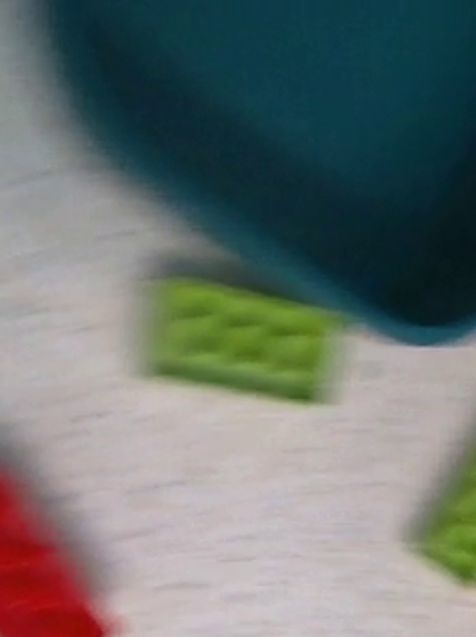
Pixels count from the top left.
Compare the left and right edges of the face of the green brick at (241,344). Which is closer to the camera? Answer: left
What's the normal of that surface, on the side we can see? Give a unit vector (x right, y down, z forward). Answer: x=0.33, y=0.02, z=-0.94
